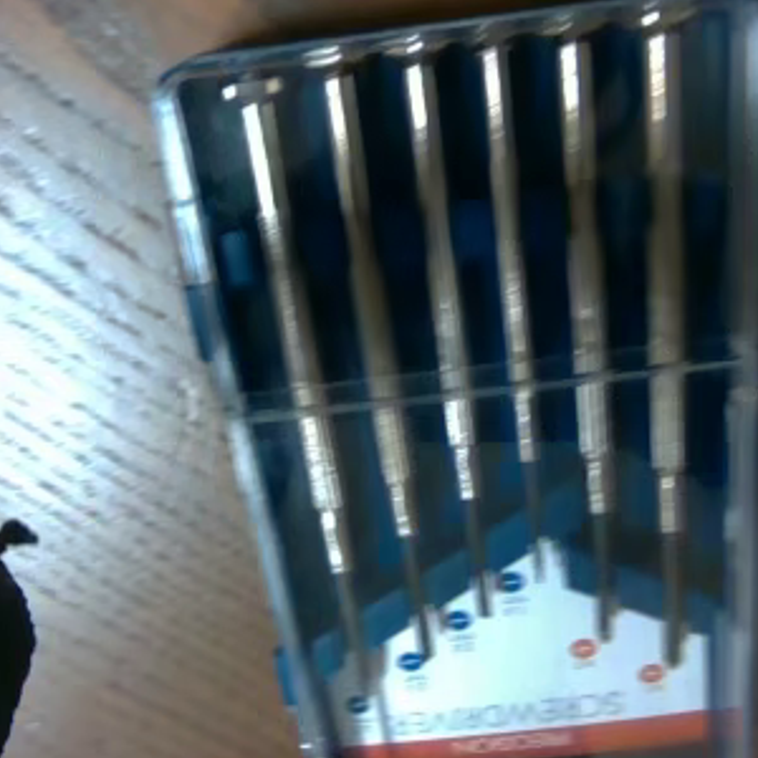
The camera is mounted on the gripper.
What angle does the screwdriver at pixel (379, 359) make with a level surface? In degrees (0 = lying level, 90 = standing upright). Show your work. Ends: lower (426, 655); upper (334, 69)
Axis, upper to lower (right, down, forward): [0.14, 0.89, 0.44]
Up: [-0.04, 0.42, -0.91]
Result: 2°
